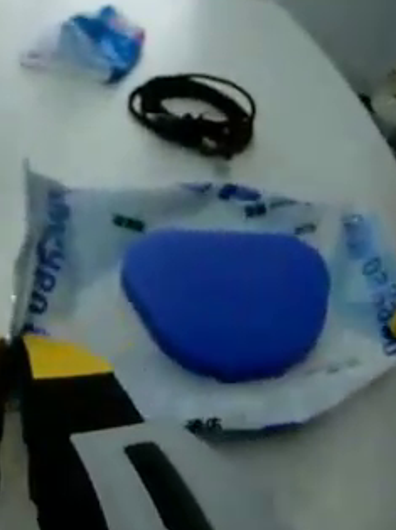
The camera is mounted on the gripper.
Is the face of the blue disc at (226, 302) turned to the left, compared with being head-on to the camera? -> No.
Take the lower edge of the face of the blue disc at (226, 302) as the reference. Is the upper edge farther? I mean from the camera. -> Yes.
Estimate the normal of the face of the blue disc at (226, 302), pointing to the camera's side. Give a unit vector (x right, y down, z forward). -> [0.32, -0.62, -0.72]
